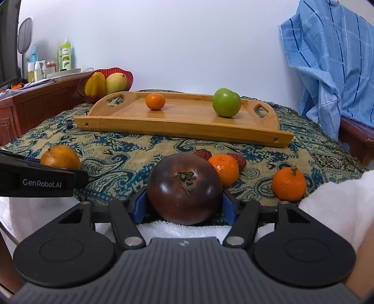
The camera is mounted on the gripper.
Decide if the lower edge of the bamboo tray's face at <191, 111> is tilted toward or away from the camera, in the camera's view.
Toward the camera
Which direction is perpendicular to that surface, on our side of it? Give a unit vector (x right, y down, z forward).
(0.04, -0.89, -0.46)
